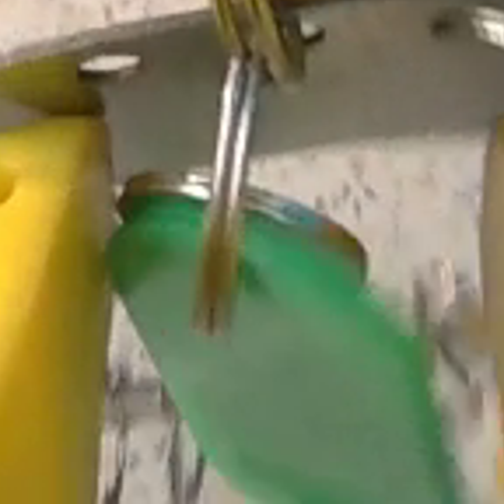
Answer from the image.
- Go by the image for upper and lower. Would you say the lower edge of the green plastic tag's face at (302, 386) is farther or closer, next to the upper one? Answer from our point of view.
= farther
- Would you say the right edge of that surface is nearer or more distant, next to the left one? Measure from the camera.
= nearer
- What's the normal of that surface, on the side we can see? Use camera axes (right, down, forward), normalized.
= [-0.13, 0.82, -0.56]
